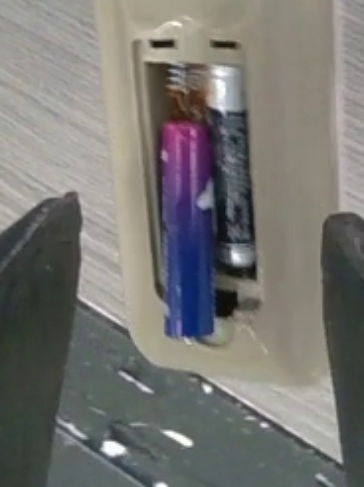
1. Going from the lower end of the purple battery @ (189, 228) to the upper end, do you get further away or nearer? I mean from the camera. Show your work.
Ends: upper (189, 121); lower (188, 338)
Axis, lower to upper (right, down, forward): (0.00, -0.96, -0.29)
Result: nearer
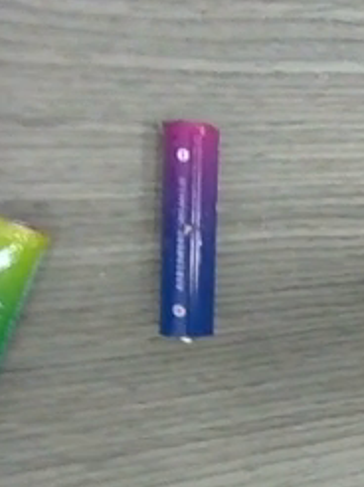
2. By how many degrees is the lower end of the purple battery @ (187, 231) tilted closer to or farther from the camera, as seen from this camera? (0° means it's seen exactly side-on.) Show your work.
Ends: lower (185, 339); upper (189, 122)
Axis, upper to lower (right, down, forward): (-0.03, 1.00, -0.01)
Result: 2 degrees closer
